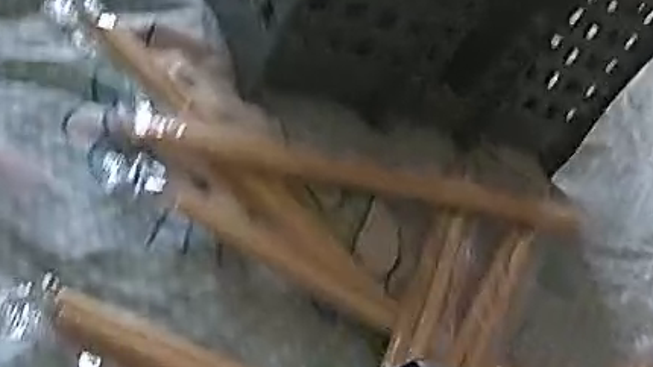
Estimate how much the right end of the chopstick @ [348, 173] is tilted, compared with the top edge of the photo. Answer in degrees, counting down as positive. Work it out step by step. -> Ends: right [580, 222]; left [112, 125]
Result: 12
